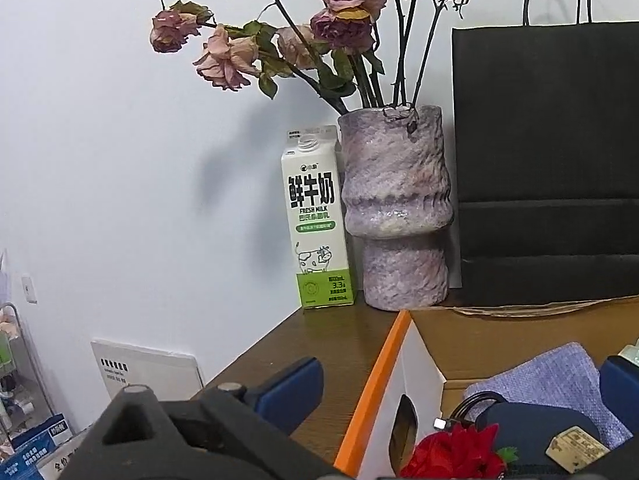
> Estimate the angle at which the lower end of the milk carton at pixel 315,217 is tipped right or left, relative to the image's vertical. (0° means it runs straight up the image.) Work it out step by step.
Ends: lower 327,306; upper 308,127
Result: right by 6 degrees
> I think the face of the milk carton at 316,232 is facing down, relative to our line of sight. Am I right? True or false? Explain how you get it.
Normal (right, down, forward): (-0.22, 0.18, -0.96)
Result: true
